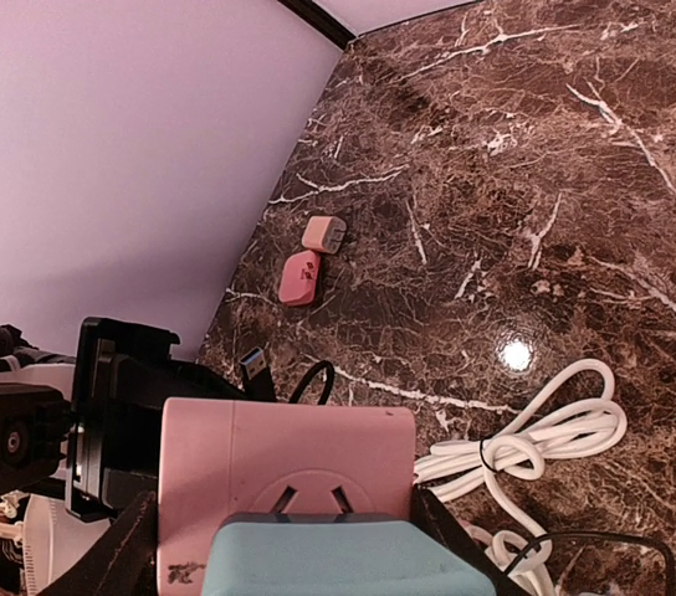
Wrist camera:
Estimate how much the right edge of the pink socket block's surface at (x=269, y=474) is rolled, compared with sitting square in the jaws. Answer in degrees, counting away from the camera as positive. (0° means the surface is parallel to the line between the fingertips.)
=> 8
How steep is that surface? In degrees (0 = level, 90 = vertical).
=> 59 deg
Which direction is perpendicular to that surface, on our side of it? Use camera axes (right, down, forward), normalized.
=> (0.25, -0.28, -0.93)
